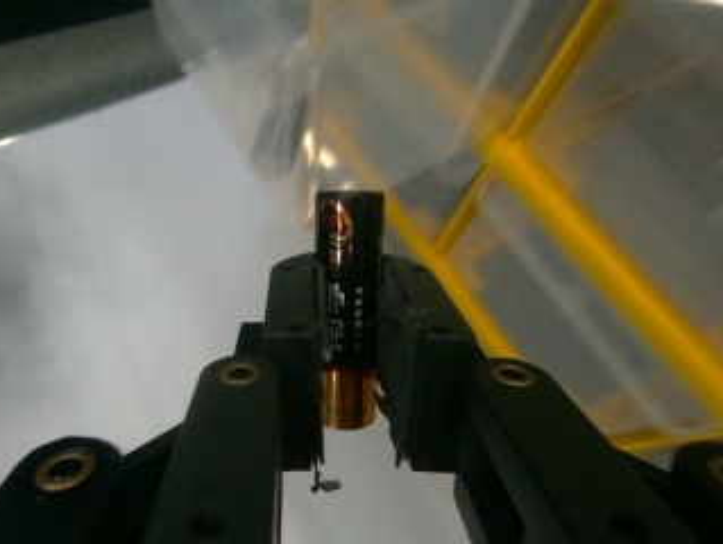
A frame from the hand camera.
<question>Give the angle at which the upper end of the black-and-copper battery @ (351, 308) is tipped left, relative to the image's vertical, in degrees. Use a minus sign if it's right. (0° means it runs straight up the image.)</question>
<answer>0</answer>
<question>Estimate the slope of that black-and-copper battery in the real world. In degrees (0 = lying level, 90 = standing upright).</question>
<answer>35°.</answer>
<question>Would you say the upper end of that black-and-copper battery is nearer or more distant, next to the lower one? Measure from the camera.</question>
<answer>Nearer.</answer>
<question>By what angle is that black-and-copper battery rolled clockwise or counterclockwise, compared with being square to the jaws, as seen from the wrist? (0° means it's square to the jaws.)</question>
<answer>2° counterclockwise.</answer>
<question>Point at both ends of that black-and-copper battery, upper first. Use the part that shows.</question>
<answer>(350, 191) and (352, 429)</answer>
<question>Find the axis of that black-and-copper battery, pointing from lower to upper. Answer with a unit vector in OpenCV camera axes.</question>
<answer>x=0.00, y=-0.98, z=-0.18</answer>
